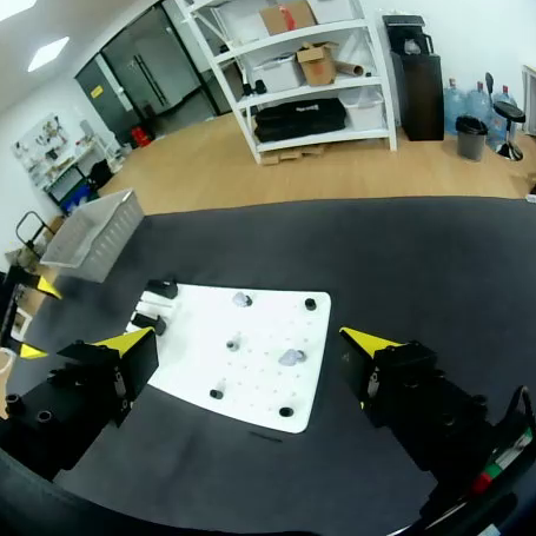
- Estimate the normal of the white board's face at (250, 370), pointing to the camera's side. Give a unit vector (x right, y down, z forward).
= [-0.32, -0.57, -0.76]
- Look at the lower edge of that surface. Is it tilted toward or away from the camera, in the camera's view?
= toward
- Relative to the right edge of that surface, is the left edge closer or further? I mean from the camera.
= further
